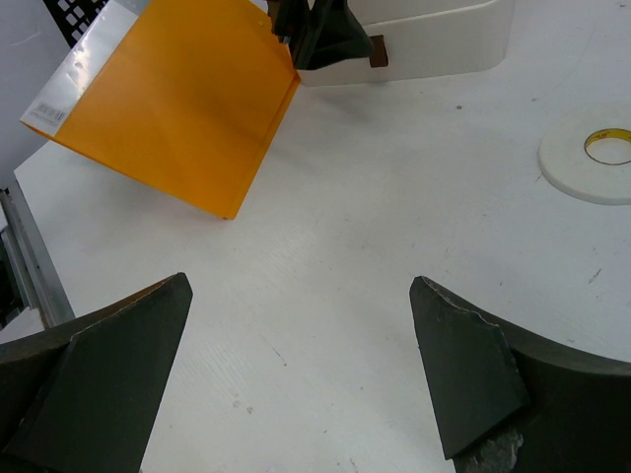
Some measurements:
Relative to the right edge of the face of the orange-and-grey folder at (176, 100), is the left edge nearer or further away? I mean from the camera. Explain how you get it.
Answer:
Normal (right, down, forward): [0.42, -0.23, -0.88]
Result: Nearer.
